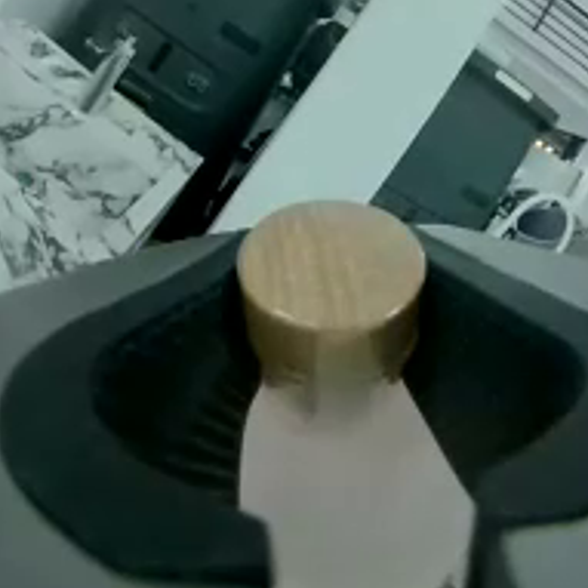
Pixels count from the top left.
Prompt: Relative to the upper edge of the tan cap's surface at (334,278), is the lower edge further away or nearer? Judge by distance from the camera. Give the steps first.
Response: Normal (right, down, forward): x=-0.05, y=-0.40, z=-0.92
Result: nearer

